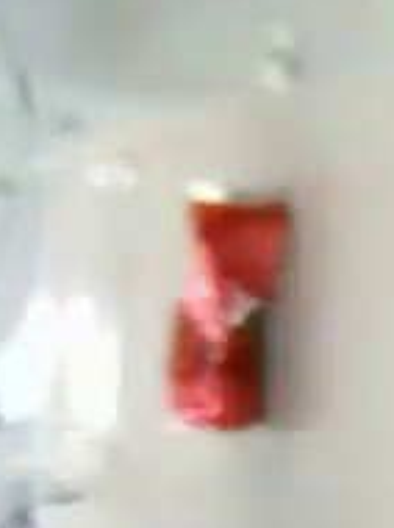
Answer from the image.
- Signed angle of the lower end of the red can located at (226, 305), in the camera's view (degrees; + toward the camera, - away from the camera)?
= -5
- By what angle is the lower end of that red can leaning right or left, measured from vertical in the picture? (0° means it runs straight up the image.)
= Left by 10°
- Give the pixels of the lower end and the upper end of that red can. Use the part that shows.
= (207, 426) and (250, 186)
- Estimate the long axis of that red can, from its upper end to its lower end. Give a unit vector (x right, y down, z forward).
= x=-0.18, y=0.98, z=0.06
